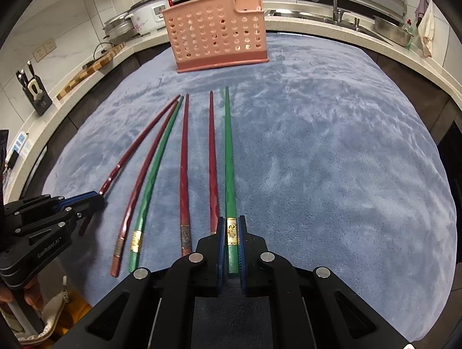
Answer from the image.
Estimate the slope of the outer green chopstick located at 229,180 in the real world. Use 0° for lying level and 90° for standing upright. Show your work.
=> Ends: upper 227,86; lower 233,274
Axis, lower to upper (right, down, forward): (-0.03, -0.81, 0.59)
Up: (-0.16, -0.54, -0.83)
Result: 3 degrees
